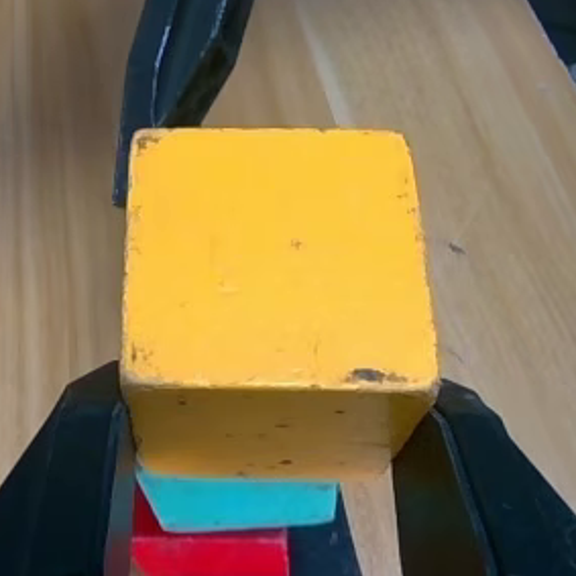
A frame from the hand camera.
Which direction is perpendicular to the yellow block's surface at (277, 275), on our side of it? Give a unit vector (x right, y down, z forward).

x=0.04, y=-0.47, z=-0.88

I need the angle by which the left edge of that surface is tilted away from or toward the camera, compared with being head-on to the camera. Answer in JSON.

{"direction": "toward", "degrees": 2}

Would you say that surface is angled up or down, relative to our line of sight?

Up.

